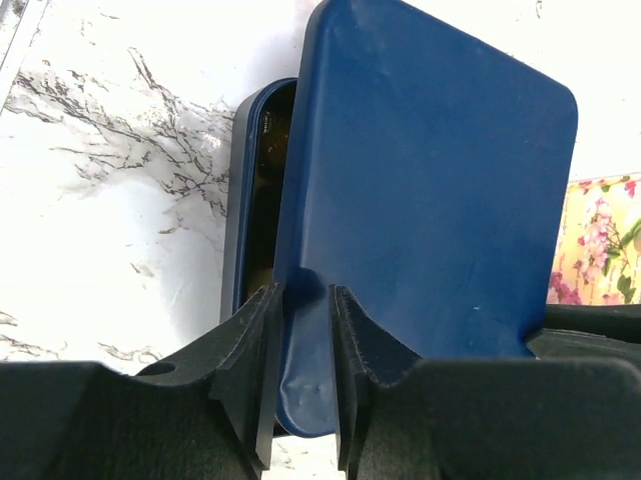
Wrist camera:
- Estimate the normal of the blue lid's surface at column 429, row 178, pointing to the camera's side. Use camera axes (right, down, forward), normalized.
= [0.43, 0.14, -0.89]
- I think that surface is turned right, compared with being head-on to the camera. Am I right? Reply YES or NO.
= YES
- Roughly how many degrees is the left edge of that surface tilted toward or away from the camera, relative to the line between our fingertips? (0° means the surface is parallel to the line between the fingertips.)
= 26 degrees toward the camera
